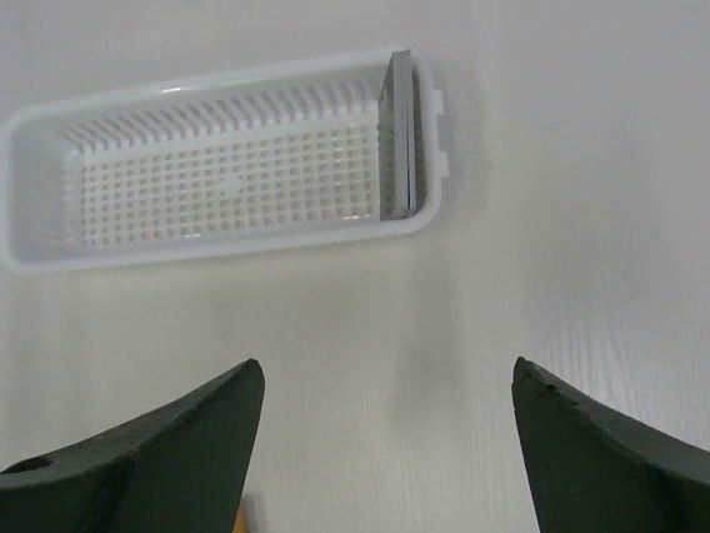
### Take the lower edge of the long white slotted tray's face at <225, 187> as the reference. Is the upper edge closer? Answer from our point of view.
Nope.

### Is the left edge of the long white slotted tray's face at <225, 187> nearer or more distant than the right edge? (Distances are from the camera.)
More distant.

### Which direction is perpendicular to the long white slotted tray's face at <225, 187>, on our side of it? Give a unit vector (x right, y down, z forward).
(-0.23, -0.14, -0.96)

